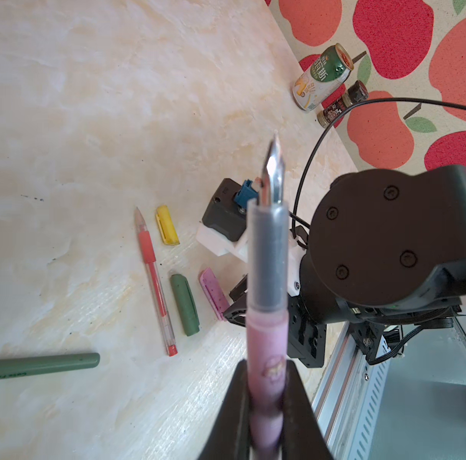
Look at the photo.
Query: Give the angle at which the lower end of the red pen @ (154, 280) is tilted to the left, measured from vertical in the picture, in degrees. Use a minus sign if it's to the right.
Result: -14
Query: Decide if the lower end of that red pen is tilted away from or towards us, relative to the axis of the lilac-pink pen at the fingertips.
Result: towards us
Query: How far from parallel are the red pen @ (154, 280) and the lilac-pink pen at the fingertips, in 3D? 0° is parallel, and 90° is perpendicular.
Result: 29°
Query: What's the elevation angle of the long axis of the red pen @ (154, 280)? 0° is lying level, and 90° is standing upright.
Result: 3°
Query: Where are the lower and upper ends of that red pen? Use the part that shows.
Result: (173, 355) and (136, 207)
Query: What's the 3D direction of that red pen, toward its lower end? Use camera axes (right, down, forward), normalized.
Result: [0.29, 0.95, -0.12]
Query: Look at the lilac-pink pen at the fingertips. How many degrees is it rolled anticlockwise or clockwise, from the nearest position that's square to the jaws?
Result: 1° clockwise
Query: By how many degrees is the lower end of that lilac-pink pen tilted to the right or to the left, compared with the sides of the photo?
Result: 1° to the left
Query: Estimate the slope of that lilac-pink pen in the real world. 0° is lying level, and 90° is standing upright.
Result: 31°
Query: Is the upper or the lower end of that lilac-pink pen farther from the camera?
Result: the lower end
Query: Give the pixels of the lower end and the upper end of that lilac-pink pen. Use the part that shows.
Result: (264, 458) and (271, 134)
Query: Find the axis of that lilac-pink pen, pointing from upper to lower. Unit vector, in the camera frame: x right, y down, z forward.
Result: [0.02, 0.95, 0.30]
